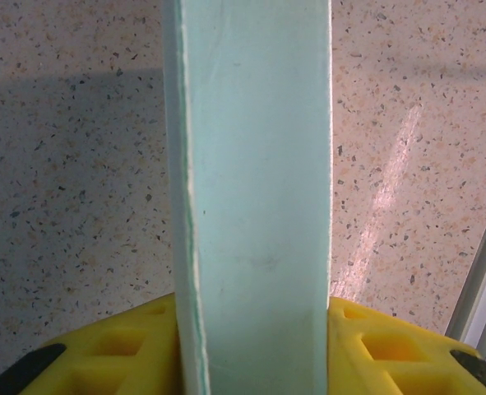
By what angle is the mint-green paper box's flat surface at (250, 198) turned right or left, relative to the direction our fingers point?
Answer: 14° right
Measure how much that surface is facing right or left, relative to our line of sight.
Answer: 11° right
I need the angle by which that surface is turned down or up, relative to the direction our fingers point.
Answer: 24° up
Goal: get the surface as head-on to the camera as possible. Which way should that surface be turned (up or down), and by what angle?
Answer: Turn it 3° up
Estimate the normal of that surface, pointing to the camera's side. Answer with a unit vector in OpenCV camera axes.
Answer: x=0.17, y=0.04, z=-0.98
